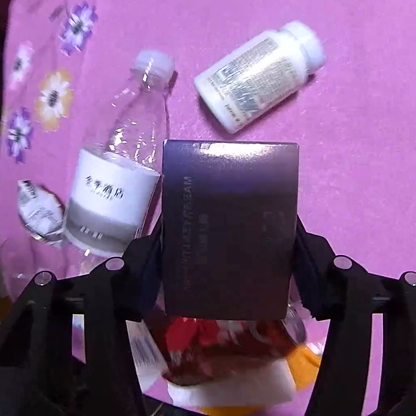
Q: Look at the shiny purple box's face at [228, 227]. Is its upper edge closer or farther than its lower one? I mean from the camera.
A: Closer.
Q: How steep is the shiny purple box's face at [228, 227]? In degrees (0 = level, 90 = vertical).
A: 11°.
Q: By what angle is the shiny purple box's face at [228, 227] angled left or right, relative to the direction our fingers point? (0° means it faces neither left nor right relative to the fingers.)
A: Left by 2°.
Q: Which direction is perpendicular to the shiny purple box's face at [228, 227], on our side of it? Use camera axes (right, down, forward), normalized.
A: [-0.10, 0.13, -0.99]
